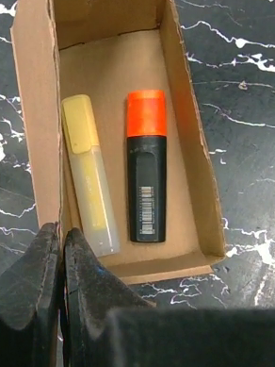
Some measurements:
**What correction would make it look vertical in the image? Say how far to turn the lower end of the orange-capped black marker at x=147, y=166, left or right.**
turn it 1° right

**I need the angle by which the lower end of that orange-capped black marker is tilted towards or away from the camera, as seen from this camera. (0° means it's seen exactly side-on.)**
4° towards the camera

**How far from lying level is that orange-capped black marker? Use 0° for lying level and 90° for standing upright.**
5°

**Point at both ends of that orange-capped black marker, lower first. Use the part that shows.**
x=146, y=242 and x=148, y=90

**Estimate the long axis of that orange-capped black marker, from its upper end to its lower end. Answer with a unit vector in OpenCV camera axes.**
(-0.02, 1.00, -0.04)

